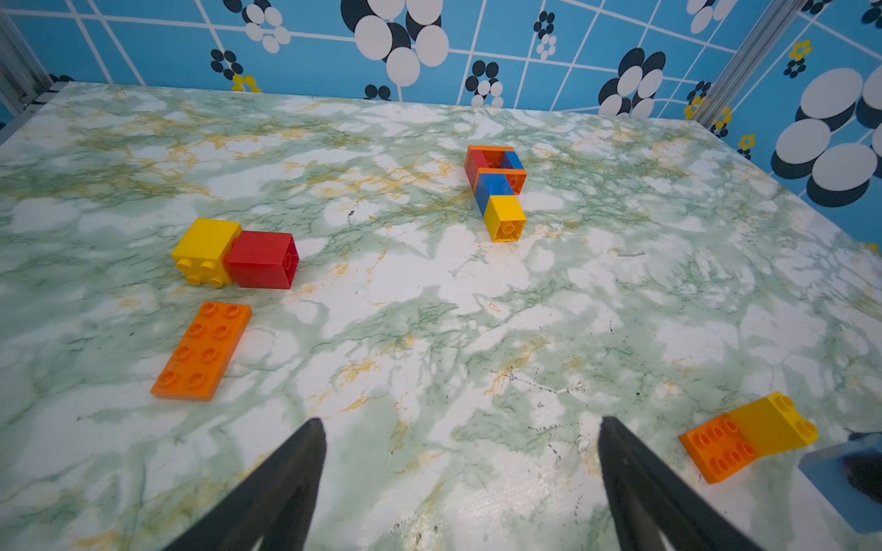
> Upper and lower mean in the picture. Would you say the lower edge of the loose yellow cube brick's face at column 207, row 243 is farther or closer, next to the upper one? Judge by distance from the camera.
closer
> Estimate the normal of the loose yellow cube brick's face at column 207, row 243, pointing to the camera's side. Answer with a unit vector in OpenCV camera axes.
(0.13, -0.64, -0.76)
